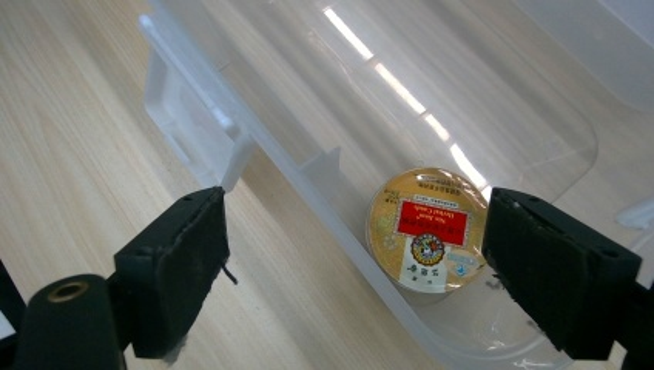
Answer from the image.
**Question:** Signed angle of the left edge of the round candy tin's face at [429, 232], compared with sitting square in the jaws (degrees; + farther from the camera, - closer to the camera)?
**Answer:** 3

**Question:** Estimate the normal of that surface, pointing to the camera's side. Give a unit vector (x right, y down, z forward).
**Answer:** [-0.04, -0.20, -0.98]

